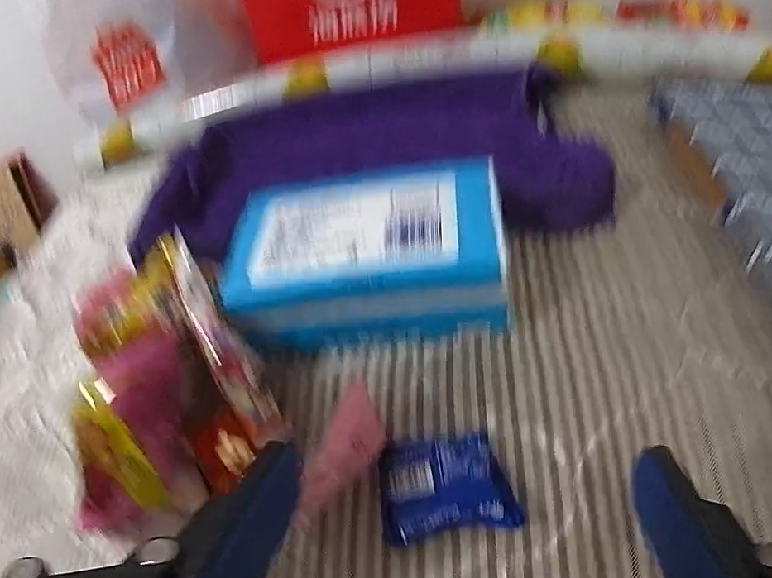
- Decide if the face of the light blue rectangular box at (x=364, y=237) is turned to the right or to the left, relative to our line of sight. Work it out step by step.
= Normal (right, down, forward): (-0.23, -0.63, -0.75)
Result: Left
